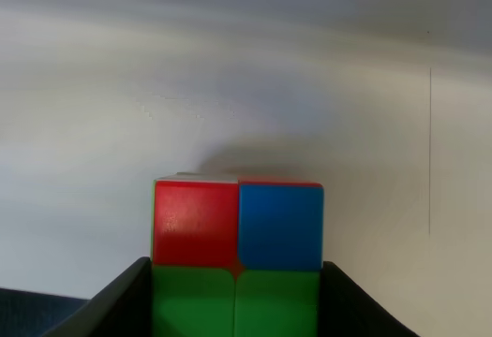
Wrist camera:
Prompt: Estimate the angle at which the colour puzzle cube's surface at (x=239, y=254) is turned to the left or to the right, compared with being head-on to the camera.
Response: To the right by 1 degree.

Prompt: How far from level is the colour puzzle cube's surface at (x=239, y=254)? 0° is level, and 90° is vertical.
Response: 10 degrees.

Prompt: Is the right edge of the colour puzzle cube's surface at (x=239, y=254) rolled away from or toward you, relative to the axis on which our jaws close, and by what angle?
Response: 0 degrees.

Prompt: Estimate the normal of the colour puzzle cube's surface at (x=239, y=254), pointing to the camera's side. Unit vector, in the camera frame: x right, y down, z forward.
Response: [0.03, -0.07, -1.00]

